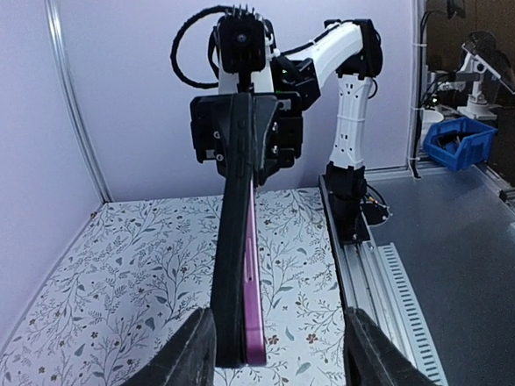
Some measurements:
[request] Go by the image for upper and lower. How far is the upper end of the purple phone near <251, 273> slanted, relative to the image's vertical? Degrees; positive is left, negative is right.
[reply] 2
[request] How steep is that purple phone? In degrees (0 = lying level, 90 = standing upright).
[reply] 28 deg.
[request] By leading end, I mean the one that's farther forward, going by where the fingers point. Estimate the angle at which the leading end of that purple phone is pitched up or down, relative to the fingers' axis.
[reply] Up by 31 deg.
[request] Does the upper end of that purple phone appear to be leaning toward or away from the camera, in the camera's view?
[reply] Away.
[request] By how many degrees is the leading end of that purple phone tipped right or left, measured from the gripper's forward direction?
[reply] Left by 4 deg.
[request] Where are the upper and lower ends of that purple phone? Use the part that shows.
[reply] <249, 181> and <255, 365>
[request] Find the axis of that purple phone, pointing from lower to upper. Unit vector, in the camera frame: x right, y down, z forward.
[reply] [-0.03, -0.87, 0.50]
